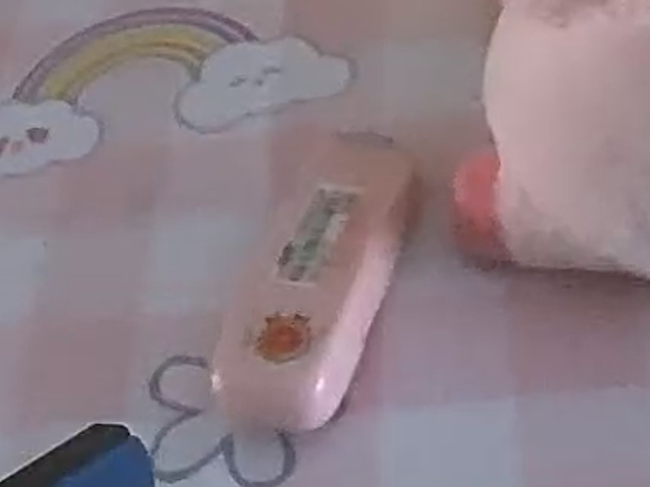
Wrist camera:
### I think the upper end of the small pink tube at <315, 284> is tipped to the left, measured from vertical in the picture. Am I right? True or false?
False

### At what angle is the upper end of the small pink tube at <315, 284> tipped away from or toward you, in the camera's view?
37 deg away from me

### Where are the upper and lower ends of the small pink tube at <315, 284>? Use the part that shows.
<380, 137> and <253, 431>

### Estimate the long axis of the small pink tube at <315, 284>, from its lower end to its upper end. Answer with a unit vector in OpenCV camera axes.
(0.32, -0.72, 0.62)

